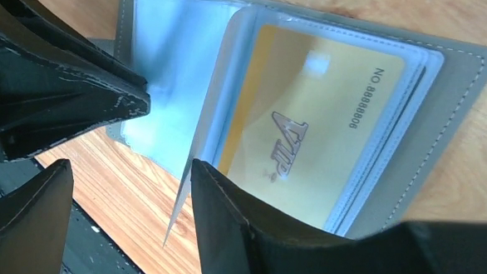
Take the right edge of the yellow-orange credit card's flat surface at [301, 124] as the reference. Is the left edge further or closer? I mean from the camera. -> further
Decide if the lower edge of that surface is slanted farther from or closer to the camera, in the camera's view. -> farther from the camera
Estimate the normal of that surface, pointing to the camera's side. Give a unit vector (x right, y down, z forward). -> (-0.34, 0.30, -0.89)
